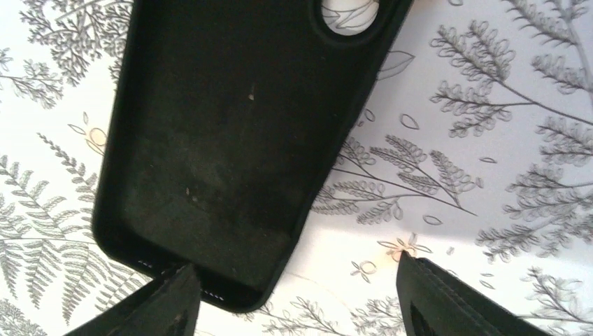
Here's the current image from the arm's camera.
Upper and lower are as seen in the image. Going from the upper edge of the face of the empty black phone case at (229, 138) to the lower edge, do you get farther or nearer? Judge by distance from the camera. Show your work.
Normal (right, down, forward): x=-0.15, y=0.31, z=-0.94
Result: farther
